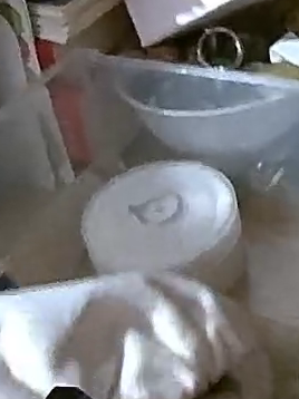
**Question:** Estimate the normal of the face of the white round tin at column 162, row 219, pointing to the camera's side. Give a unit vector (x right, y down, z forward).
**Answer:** [-0.16, -0.79, -0.59]

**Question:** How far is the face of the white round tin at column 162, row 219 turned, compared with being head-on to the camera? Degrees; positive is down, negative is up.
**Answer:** -52

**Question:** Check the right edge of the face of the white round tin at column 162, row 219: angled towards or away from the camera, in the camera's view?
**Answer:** towards the camera

